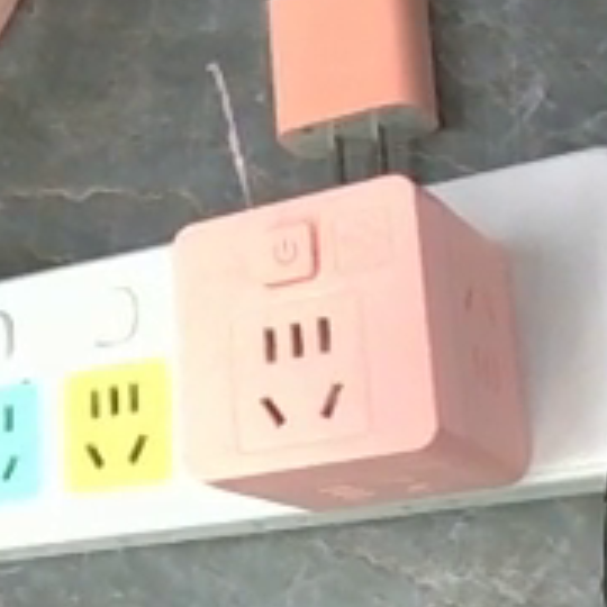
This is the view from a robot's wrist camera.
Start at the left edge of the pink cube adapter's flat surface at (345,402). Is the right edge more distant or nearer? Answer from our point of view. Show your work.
Normal (right, down, forward): (-0.44, -0.20, -0.88)
Result: Nearer.
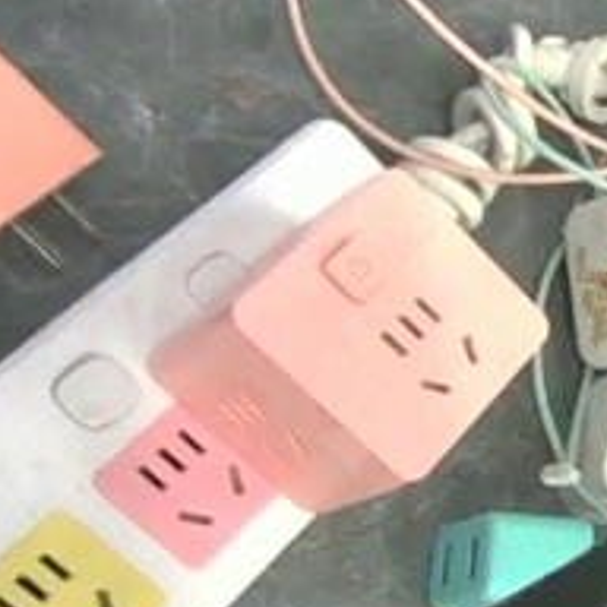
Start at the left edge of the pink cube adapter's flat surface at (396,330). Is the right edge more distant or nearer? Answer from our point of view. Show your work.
Normal (right, down, forward): (0.37, -0.23, -0.90)
Result: More distant.
